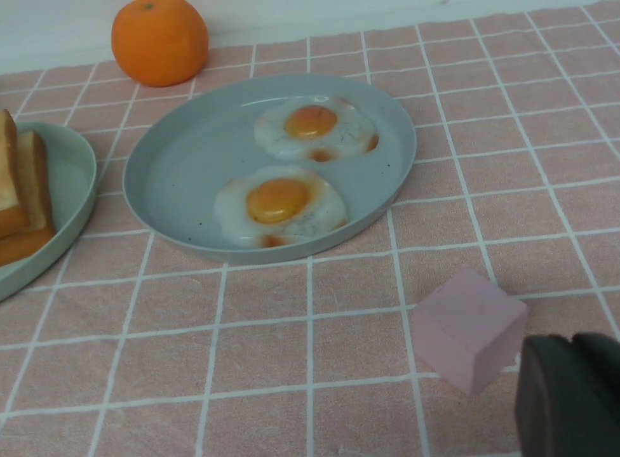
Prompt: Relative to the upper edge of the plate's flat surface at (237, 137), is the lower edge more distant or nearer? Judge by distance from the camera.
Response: nearer

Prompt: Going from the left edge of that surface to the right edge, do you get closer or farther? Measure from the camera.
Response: closer

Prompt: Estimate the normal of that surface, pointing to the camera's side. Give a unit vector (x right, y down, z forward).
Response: (-0.19, -0.72, -0.67)

